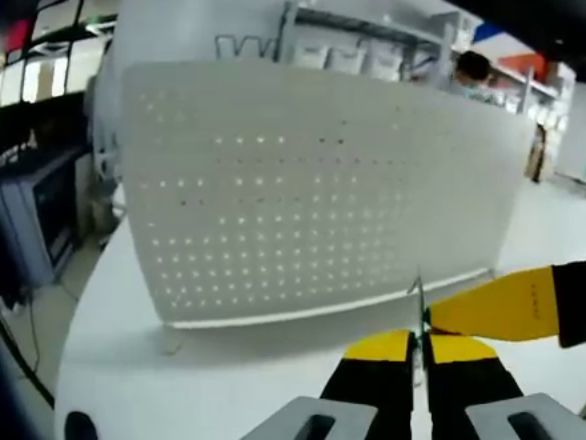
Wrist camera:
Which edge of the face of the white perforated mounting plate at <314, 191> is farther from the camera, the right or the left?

Right.

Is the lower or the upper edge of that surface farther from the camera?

Lower.

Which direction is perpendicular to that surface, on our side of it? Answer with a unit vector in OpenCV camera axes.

[0.18, 0.42, -0.89]

